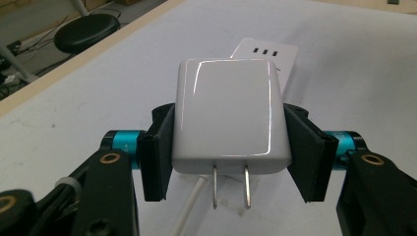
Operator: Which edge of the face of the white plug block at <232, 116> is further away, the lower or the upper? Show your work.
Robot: Normal (right, down, forward): x=-0.08, y=-0.44, z=-0.89
Result: Upper.
